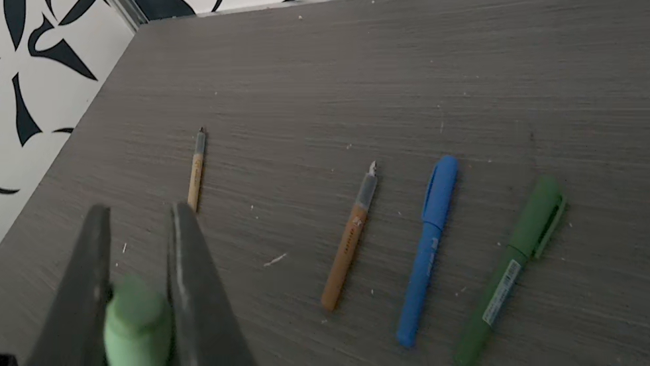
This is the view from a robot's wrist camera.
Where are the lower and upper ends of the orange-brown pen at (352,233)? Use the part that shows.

(326,309) and (376,163)

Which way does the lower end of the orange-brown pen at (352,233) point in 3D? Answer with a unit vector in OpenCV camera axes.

[-0.41, 0.83, -0.38]

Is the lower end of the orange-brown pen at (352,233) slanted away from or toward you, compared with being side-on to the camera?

toward

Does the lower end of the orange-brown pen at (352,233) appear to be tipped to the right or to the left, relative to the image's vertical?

left

